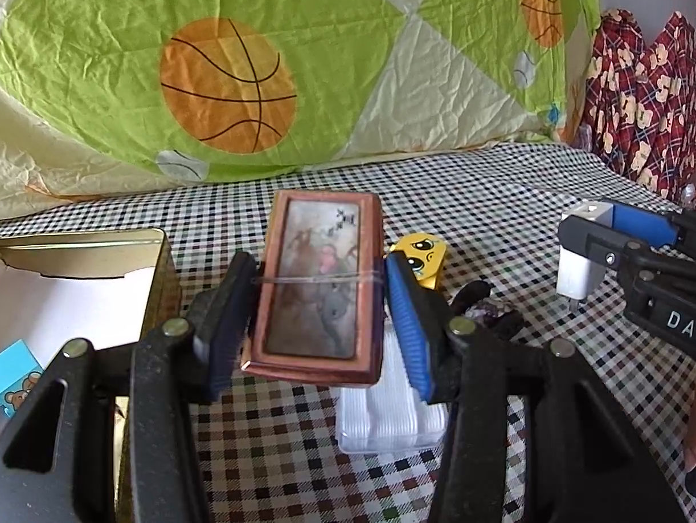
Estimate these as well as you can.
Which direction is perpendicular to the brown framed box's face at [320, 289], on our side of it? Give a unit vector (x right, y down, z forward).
x=0.06, y=-0.49, z=-0.87
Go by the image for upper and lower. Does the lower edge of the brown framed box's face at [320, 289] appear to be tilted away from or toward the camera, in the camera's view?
toward
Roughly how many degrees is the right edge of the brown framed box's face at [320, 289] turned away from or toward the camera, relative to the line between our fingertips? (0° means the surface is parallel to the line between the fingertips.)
1° toward
